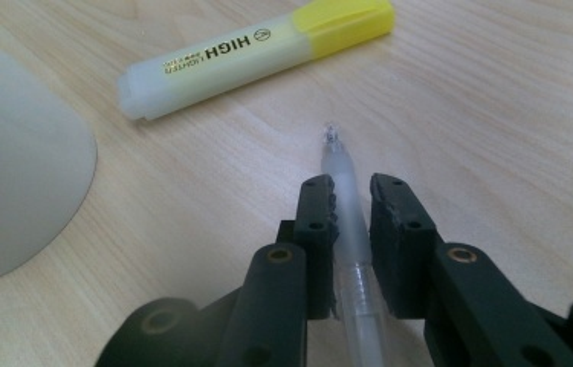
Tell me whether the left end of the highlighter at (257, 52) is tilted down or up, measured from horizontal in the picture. Down
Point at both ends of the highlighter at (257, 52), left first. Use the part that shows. (115, 97) and (392, 10)
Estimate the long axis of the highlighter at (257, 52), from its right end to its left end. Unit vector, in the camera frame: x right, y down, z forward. [-0.94, 0.34, 0.01]
